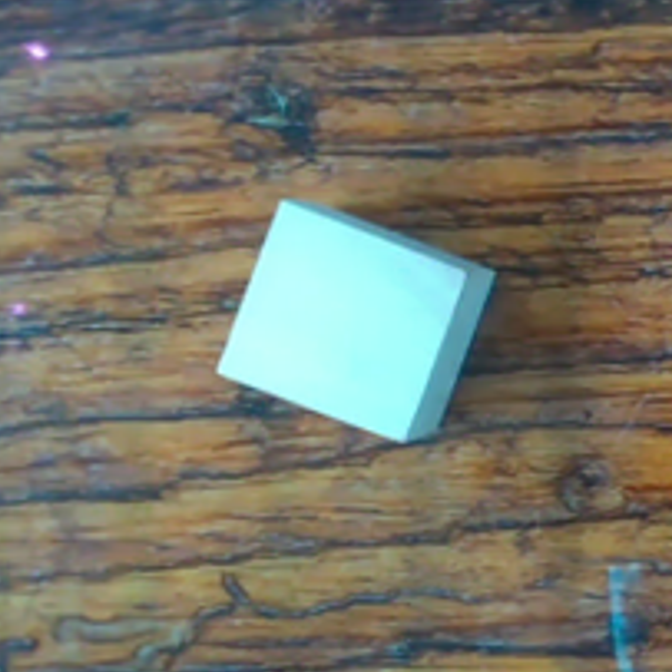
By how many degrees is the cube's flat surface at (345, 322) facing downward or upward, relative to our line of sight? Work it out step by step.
Normal (right, down, forward): x=-0.24, y=-0.01, z=-0.97
Result: 1° upward
